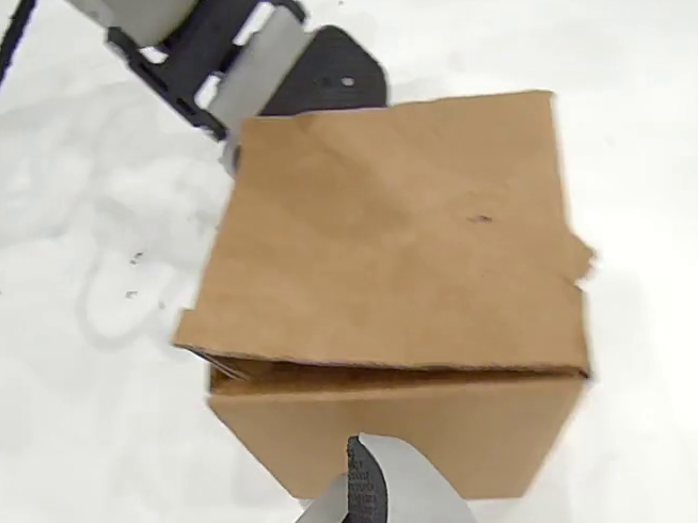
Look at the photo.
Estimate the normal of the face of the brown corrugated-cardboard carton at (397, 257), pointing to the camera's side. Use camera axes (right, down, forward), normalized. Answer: x=-0.21, y=-0.66, z=-0.72
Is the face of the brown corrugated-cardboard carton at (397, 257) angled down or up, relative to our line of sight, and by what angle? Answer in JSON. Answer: {"direction": "up", "degrees": 42}
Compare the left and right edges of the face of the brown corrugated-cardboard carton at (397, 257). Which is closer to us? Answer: The right edge
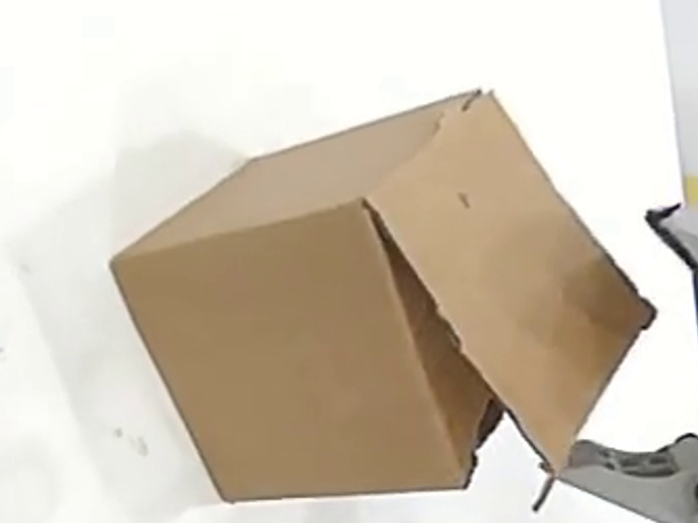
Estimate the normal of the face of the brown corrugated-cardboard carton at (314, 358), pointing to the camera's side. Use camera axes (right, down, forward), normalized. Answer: x=-0.40, y=0.38, z=-0.83
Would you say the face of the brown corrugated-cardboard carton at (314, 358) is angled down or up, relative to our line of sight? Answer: Down
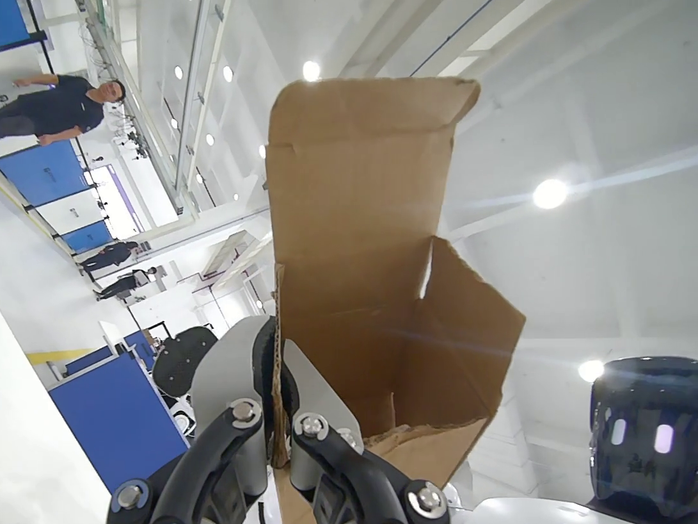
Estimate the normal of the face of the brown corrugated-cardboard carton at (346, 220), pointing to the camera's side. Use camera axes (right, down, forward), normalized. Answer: x=0.34, y=0.44, z=-0.83
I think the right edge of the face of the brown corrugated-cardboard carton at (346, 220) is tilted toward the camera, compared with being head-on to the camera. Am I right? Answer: No
